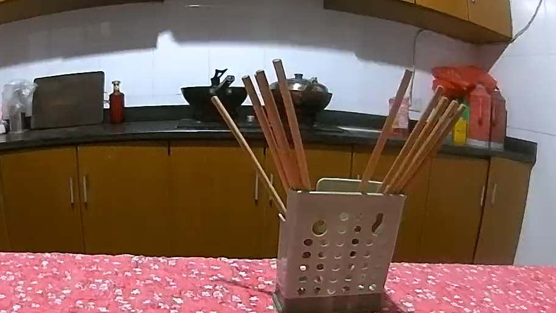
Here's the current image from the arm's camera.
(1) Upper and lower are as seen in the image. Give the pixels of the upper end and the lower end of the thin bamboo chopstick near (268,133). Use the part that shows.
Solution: (245,75) and (288,191)
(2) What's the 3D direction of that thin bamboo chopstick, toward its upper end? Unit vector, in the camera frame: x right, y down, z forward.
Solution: [-0.29, -0.84, -0.46]
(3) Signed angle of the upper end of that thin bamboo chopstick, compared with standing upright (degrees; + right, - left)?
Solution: -22
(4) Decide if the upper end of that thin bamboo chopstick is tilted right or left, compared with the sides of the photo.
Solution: left
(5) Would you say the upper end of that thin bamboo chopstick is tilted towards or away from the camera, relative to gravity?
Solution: towards the camera
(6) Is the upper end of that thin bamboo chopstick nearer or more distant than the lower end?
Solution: nearer
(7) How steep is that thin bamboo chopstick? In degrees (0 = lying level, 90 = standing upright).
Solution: 60°
